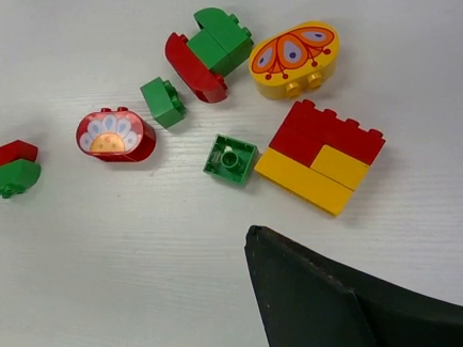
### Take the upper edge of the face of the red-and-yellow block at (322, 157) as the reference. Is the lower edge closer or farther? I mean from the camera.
Closer

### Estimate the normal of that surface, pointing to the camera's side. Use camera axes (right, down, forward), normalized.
(-0.17, -0.17, -0.97)

